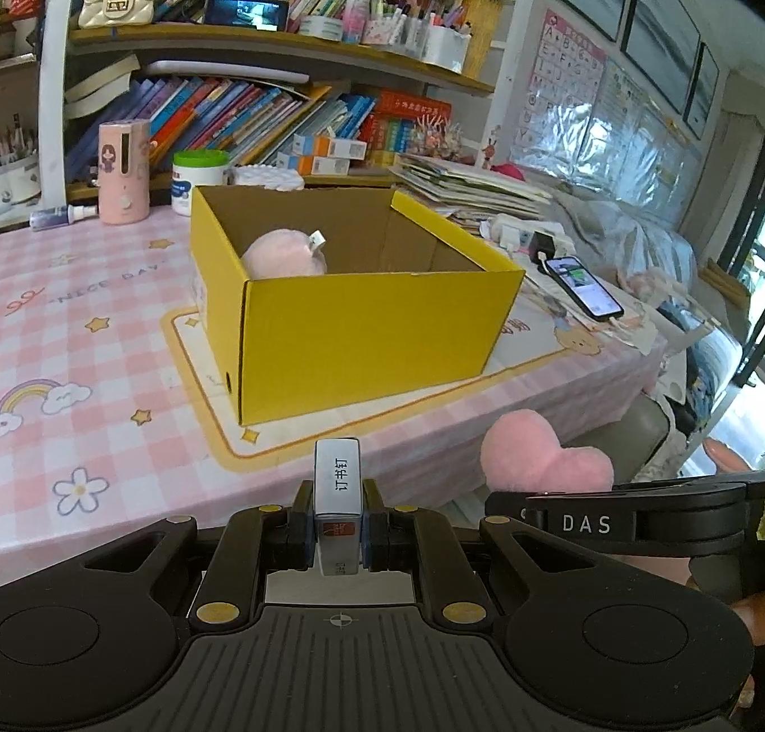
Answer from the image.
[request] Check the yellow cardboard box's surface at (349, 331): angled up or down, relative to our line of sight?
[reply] Down
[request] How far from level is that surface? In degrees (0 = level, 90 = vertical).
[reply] 89°
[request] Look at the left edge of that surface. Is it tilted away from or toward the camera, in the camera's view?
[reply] Toward
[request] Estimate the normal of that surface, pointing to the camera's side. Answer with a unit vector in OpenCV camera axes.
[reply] (0.48, 0.62, -0.62)
